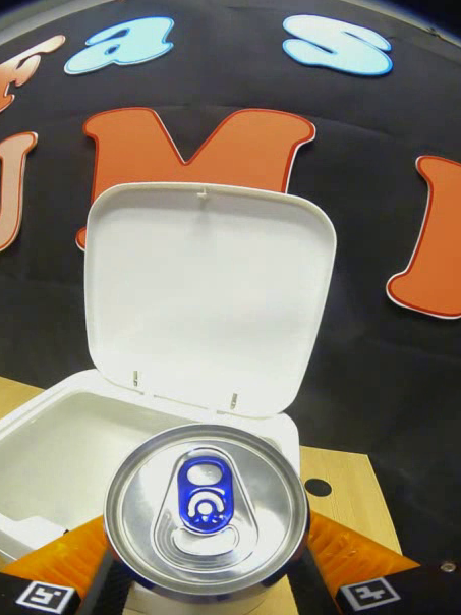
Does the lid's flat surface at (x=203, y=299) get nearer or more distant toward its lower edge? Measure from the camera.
more distant
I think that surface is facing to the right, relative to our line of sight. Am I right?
no
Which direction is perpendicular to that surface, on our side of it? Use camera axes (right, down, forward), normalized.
x=-0.22, y=0.22, z=-0.95
